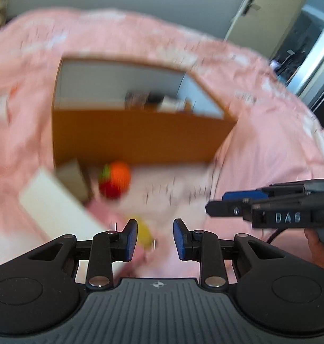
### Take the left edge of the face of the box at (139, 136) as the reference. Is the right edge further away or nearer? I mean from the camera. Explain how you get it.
Normal (right, down, forward): [0.32, 0.76, -0.56]
Result: Further away.

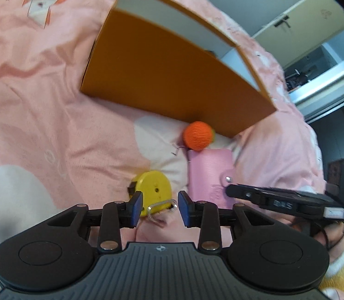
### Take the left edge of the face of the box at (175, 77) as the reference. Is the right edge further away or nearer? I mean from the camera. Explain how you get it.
Normal (right, down, forward): [0.12, 0.89, -0.43]
Result: Further away.

